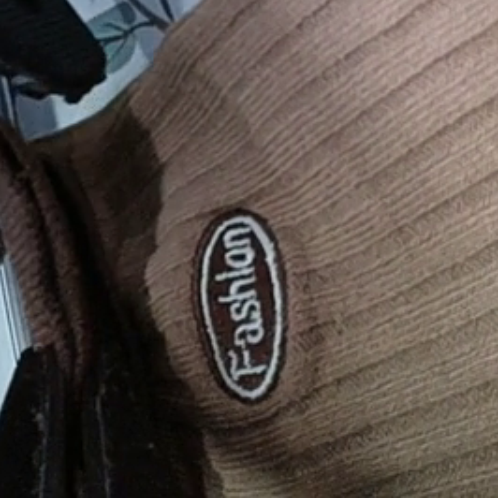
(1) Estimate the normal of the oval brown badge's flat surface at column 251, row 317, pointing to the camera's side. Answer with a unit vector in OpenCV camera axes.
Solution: [-0.52, -0.08, -0.85]
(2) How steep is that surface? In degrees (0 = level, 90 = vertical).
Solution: 13°
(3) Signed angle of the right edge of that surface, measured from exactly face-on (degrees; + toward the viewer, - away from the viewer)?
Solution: 31
